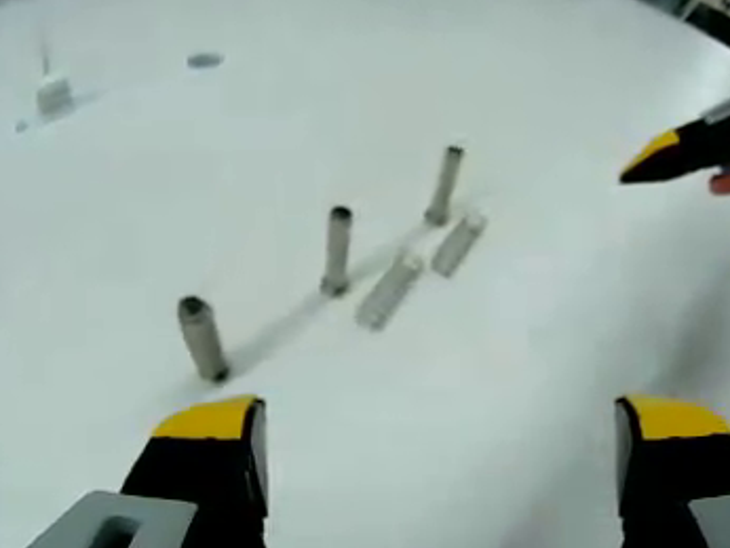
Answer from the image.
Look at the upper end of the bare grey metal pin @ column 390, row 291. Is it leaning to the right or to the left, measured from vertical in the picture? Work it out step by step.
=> Ends: upper column 416, row 256; lower column 365, row 326
Result: right
